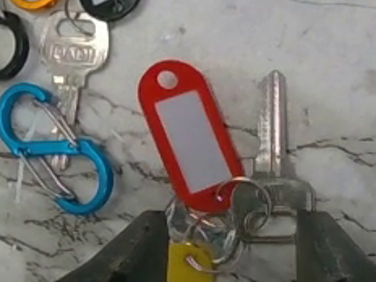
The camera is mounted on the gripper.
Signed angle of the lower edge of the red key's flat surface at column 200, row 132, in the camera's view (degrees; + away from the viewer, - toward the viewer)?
-3

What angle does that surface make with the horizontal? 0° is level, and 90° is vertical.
14 deg

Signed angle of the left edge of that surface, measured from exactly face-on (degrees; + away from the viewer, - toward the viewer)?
2

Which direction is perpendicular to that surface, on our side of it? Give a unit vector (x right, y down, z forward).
[-0.06, -0.04, -1.00]

